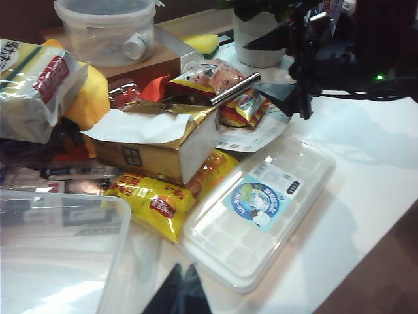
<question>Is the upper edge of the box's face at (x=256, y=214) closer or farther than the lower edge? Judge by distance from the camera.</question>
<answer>farther</answer>
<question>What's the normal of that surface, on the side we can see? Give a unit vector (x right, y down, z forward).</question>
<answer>[0.02, -0.70, -0.71]</answer>
